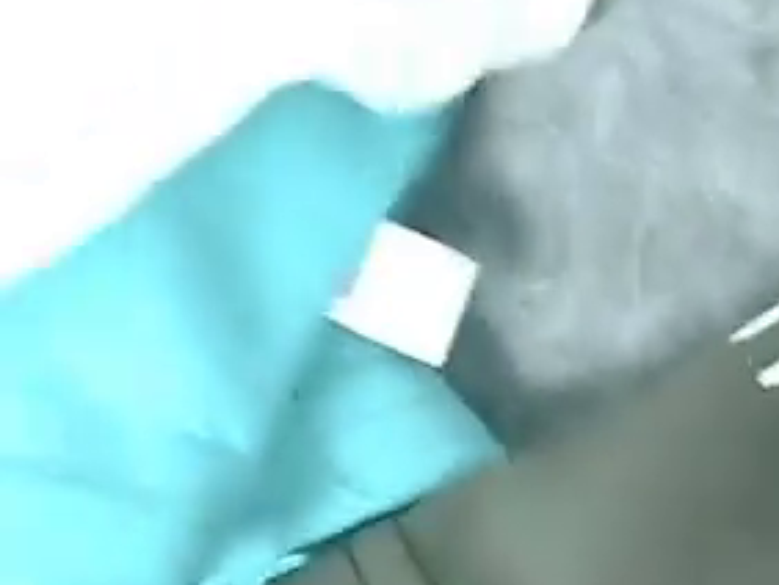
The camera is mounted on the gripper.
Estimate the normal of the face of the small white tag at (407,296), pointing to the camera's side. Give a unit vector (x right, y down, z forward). [0.22, -0.08, -0.97]
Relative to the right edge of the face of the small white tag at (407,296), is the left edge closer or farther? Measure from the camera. Closer.
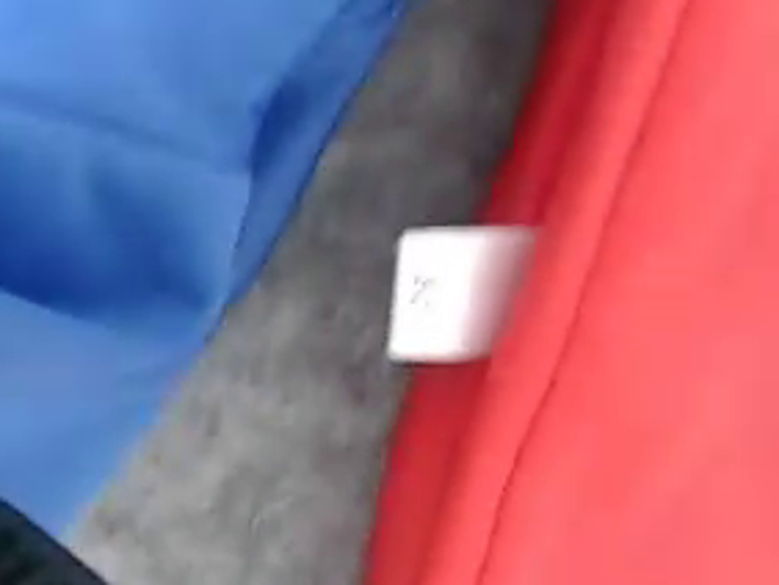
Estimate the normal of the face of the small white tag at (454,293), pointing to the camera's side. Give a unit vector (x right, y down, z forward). [0.30, 0.22, -0.93]
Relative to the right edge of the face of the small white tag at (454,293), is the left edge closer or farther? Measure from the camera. Closer.
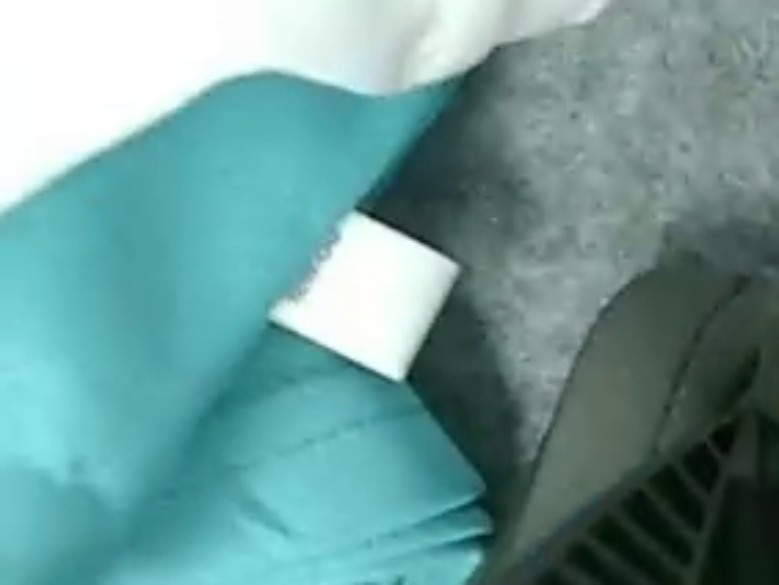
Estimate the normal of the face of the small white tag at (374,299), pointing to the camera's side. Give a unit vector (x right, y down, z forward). [0.23, -0.01, -0.97]
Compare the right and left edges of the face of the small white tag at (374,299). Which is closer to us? The left edge.
